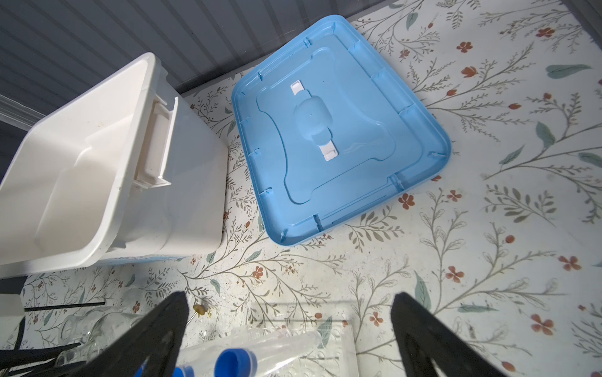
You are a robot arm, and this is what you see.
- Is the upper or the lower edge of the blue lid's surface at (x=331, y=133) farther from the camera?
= upper
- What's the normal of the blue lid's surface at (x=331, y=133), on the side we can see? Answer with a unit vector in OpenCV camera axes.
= x=-0.36, y=-0.33, z=-0.87
